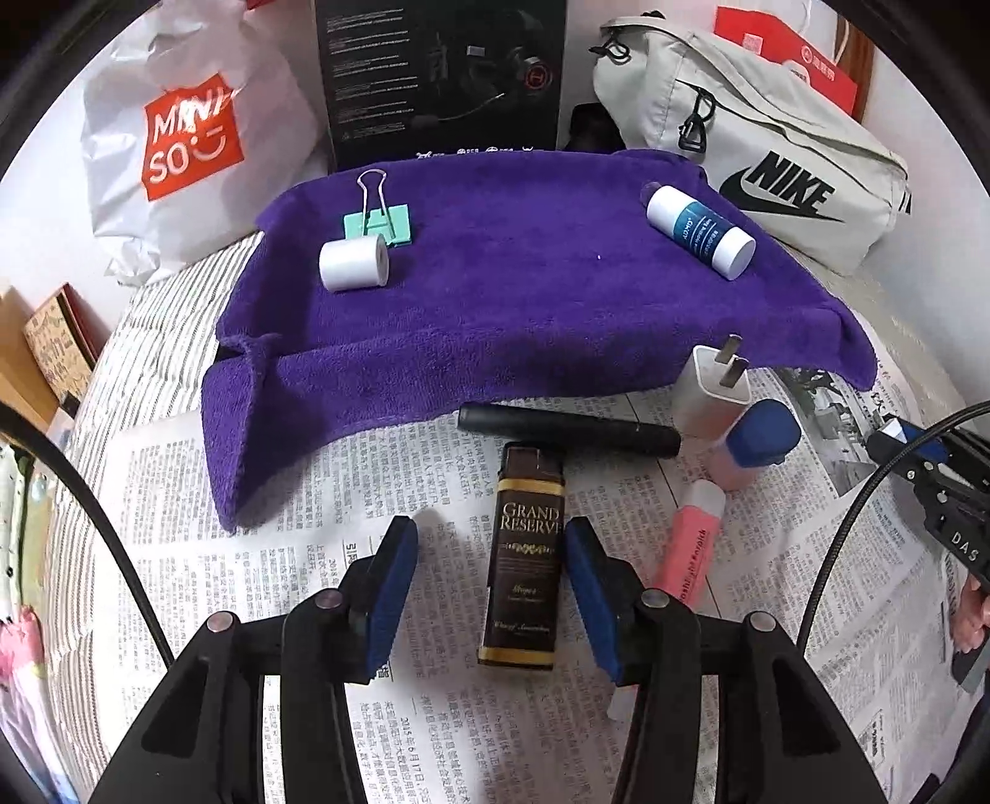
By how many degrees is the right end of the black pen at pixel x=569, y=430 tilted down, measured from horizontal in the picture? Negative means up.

7

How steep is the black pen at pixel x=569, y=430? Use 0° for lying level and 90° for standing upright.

2°

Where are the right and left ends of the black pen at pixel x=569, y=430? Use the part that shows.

x=680, y=445 and x=457, y=416

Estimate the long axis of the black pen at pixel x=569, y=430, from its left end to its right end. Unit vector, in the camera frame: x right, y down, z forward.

x=0.99, y=0.12, z=-0.10

